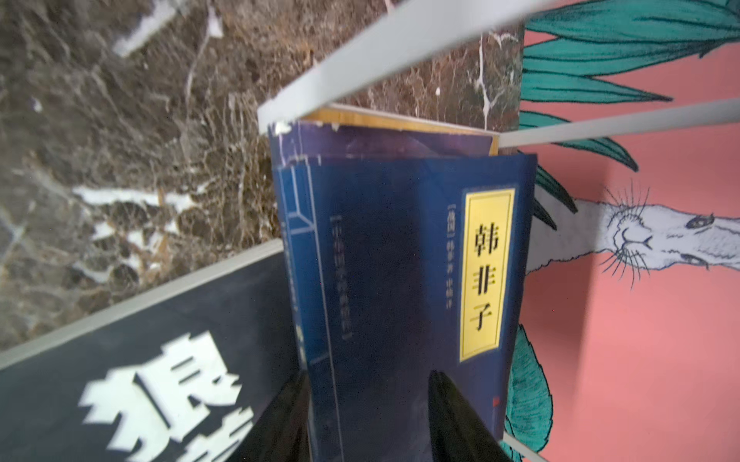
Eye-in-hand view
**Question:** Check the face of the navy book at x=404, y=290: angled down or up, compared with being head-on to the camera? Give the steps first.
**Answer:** Normal (right, down, forward): [0.48, 0.15, -0.86]
Result: down

